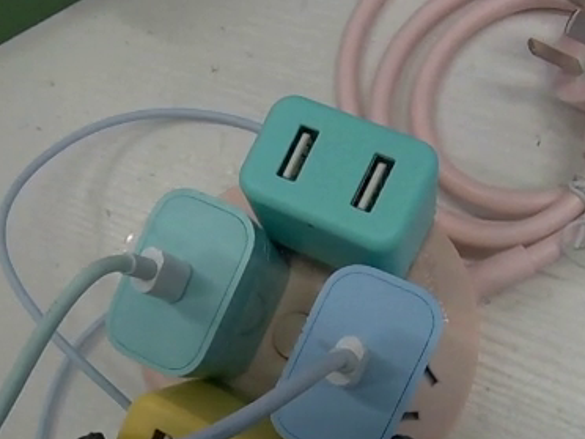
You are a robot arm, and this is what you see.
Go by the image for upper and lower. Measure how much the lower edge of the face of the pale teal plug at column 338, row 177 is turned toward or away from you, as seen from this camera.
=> Toward by 20°.
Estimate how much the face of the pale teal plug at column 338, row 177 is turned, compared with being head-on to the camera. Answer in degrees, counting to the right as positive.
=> 0
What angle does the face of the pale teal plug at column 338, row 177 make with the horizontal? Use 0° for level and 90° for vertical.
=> 5°.
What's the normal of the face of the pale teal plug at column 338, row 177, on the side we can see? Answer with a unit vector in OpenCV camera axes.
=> [-0.07, -0.29, -0.95]
